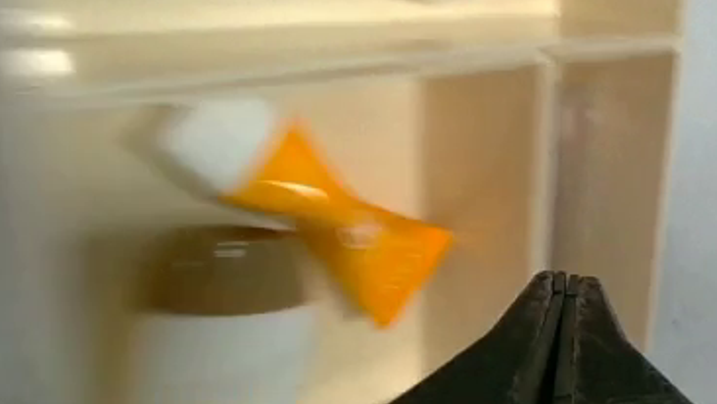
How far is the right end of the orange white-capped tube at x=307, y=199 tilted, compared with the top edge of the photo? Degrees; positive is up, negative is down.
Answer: -39
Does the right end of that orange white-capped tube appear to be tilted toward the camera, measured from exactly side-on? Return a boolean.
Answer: False
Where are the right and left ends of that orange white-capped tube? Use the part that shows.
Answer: x=419, y=289 and x=186, y=101
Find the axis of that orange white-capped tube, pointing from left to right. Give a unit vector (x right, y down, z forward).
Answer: [0.64, 0.57, 0.51]
